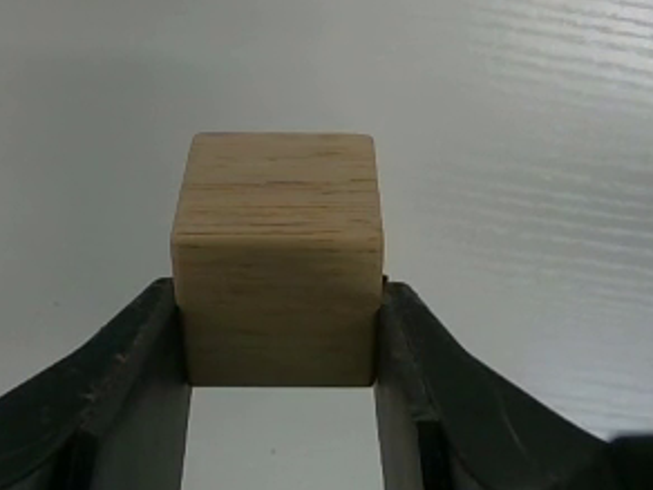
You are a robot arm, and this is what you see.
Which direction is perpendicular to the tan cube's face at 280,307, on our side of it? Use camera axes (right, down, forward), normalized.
(-0.04, 0.58, -0.81)

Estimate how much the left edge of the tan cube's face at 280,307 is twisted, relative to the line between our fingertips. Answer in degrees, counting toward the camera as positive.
-3

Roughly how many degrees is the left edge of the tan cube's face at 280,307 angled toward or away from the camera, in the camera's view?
Away by 6 degrees

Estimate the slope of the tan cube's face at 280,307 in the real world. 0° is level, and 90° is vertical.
21 degrees

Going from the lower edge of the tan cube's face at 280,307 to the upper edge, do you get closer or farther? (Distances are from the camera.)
Closer

